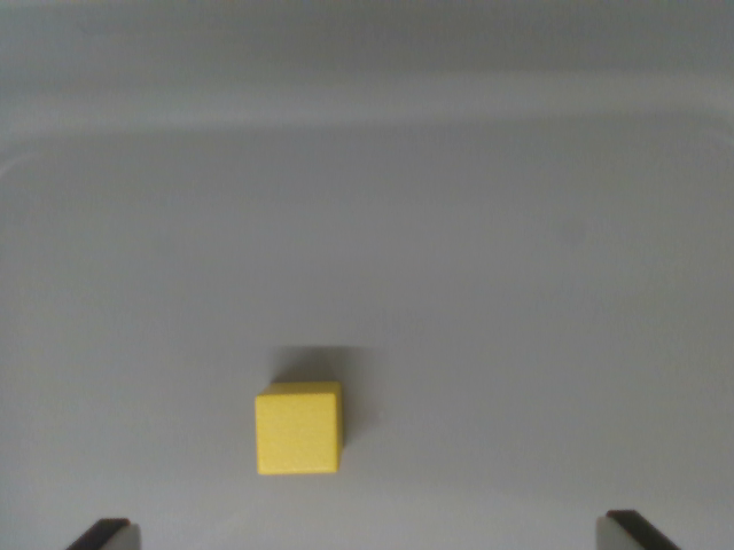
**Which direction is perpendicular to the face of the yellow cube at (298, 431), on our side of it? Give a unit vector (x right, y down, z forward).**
[0.02, 0.00, -1.00]

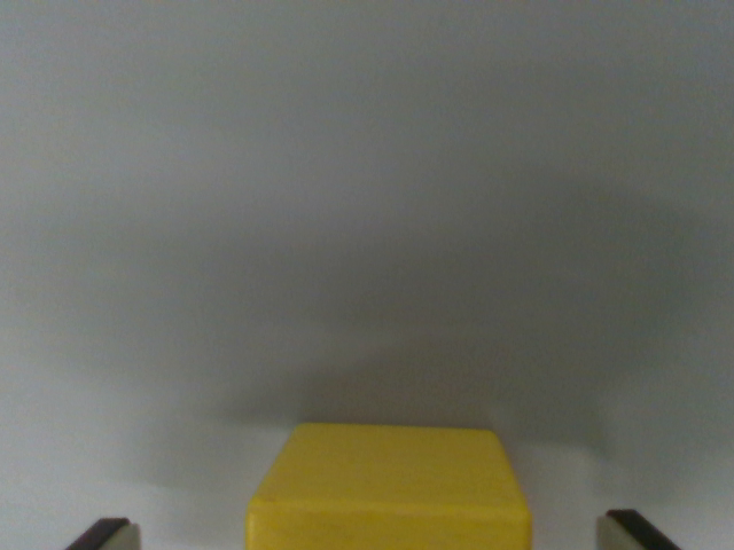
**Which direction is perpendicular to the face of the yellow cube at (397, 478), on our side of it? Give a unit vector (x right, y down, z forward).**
[0.04, -1.00, -0.08]

